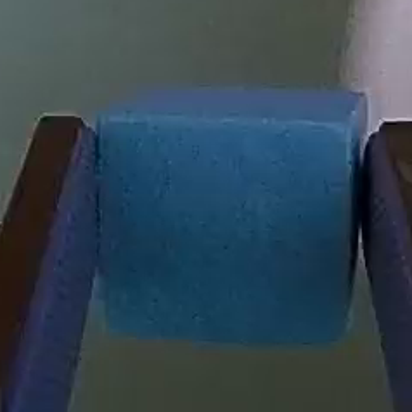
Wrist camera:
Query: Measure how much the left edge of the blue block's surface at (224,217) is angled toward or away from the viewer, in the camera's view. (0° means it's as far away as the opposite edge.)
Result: away from the viewer by 10°
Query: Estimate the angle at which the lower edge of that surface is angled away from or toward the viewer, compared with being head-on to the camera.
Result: away from the viewer by 27°
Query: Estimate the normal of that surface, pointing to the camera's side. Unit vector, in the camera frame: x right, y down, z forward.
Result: (-0.17, 0.44, -0.88)
